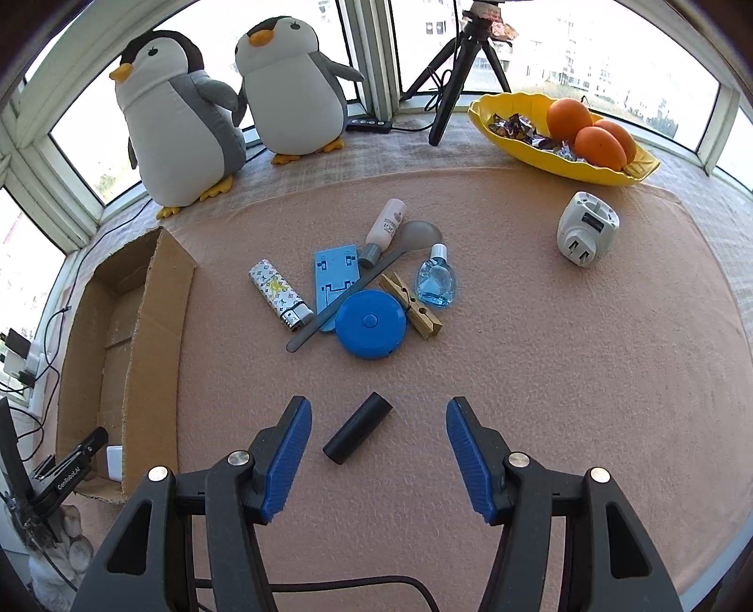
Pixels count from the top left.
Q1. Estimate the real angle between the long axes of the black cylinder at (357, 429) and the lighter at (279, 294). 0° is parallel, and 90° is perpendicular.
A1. 82 degrees

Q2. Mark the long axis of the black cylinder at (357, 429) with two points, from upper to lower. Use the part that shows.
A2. (384, 399) and (329, 459)

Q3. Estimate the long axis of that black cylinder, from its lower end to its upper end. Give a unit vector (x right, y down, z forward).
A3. (0.66, -0.69, 0.28)

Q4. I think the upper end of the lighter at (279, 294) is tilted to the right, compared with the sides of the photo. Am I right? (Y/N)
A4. N

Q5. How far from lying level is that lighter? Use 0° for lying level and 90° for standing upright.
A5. 1 degree

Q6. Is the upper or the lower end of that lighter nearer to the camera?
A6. the lower end

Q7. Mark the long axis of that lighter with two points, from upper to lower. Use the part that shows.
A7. (256, 263) and (302, 325)

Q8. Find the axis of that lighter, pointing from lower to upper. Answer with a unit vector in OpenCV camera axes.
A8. (-0.63, -0.63, 0.44)

